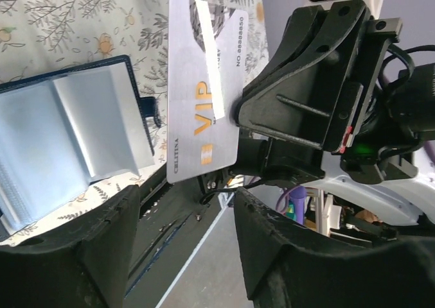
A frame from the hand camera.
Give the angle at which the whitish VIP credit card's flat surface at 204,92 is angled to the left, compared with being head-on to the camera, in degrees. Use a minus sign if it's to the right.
-45

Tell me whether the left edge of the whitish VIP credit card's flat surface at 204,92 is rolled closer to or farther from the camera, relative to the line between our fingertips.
Closer to the camera.

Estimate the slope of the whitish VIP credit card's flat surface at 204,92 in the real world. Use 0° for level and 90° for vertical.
16 degrees.

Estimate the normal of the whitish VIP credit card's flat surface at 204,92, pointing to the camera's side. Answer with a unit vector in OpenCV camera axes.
(0.73, 0.24, -0.64)

